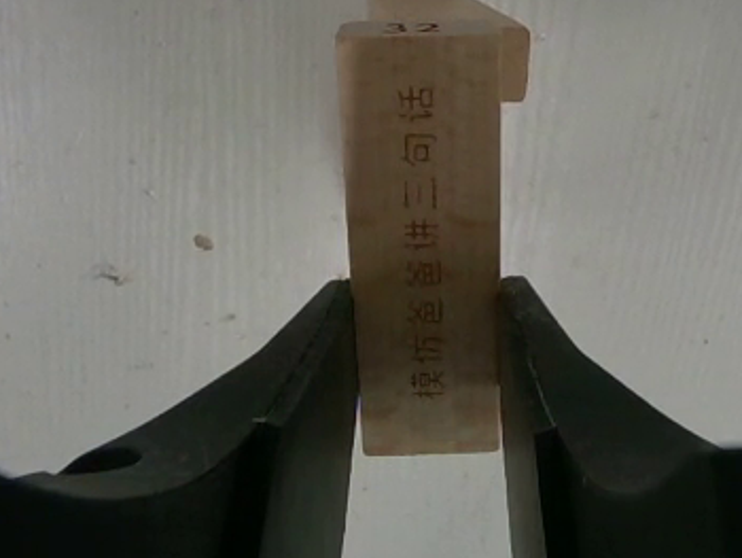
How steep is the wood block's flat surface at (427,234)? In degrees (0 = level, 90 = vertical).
8 degrees.

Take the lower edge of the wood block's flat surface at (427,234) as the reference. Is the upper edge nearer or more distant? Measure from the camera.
Nearer.

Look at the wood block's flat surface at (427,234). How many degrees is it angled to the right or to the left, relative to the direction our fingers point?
Right by 5 degrees.

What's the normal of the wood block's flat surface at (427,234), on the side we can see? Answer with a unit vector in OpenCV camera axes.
(-0.03, 0.35, -0.94)

